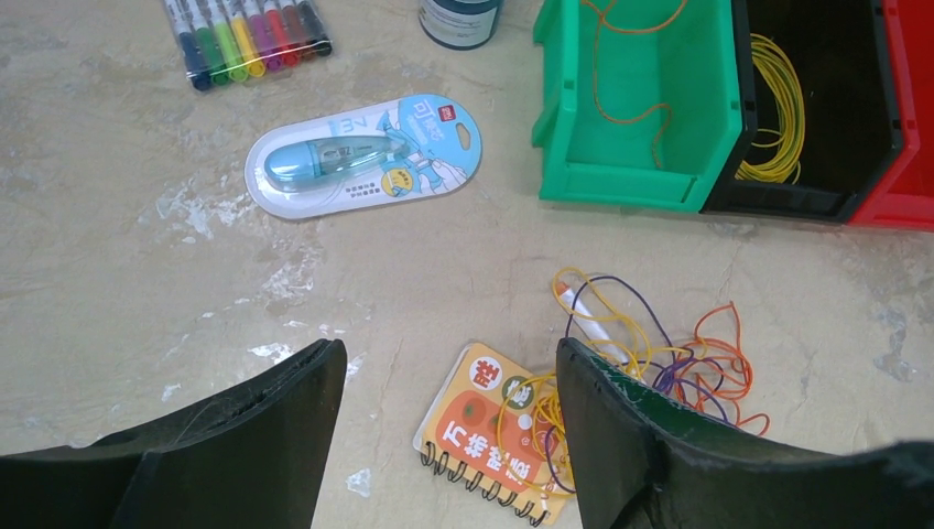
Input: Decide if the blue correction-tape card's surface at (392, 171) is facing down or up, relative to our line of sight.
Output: Up.
